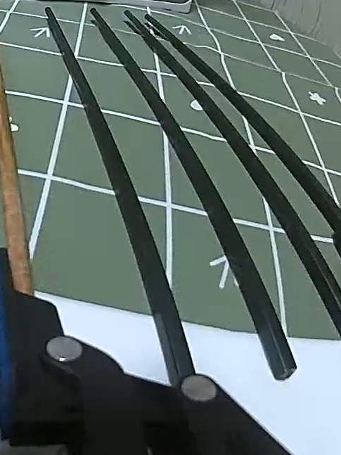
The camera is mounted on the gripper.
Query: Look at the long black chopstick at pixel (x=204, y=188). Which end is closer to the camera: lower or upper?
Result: lower
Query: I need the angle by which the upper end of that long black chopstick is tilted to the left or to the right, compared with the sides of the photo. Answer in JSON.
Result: {"direction": "left", "degrees": 28}
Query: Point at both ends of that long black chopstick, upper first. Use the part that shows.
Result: (x=93, y=11) and (x=287, y=378)
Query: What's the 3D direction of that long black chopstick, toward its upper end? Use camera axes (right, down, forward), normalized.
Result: (-0.36, -0.79, 0.49)
